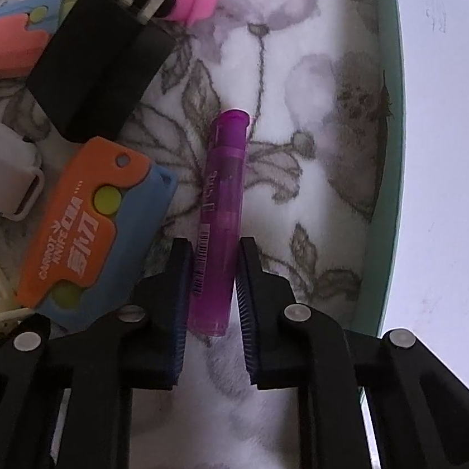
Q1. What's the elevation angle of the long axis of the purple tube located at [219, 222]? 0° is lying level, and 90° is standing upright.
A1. 1 degree

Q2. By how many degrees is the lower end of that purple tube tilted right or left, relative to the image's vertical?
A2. left by 6 degrees

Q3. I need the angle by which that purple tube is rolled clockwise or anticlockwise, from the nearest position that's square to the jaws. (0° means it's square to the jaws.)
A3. clockwise by 7 degrees

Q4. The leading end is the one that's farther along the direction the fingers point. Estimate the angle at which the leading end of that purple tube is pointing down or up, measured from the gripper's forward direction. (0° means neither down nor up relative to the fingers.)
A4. up by 58 degrees

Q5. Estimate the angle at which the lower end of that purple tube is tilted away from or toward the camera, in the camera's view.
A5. toward by 7 degrees

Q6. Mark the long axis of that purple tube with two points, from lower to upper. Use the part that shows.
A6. [207, 335] and [230, 109]

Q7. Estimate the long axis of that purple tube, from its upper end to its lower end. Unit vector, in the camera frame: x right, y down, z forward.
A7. [-0.09, 0.99, -0.09]

